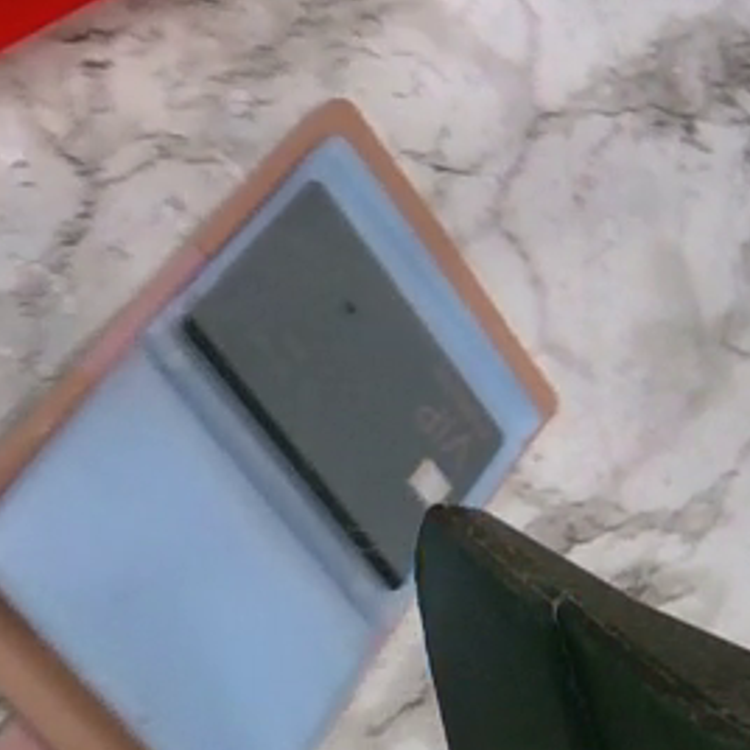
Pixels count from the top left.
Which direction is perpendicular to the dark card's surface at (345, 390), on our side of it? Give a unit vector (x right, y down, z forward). [0.65, -0.09, -0.75]
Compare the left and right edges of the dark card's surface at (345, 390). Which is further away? Right
